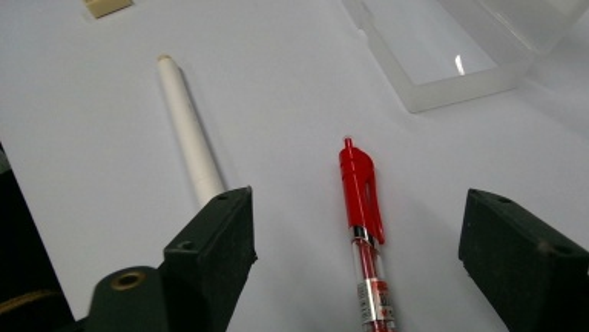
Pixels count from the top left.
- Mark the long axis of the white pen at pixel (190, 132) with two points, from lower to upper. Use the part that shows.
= (215, 202) and (163, 55)
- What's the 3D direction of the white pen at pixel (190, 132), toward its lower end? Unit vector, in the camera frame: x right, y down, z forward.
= x=0.39, y=0.71, z=-0.58
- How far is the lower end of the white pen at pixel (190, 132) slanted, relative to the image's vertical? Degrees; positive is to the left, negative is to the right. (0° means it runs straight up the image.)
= -20
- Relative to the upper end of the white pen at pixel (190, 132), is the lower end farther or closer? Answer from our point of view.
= Closer.
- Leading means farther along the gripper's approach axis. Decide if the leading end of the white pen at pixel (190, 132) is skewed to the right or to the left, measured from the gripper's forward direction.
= Left.
